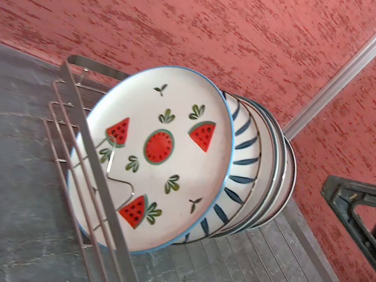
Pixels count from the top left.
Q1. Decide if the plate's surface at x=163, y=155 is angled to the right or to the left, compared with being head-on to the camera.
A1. Left.

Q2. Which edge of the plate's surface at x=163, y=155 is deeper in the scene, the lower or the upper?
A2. Upper.

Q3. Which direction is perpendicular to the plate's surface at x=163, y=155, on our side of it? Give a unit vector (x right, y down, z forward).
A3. x=-0.47, y=-0.36, z=-0.80

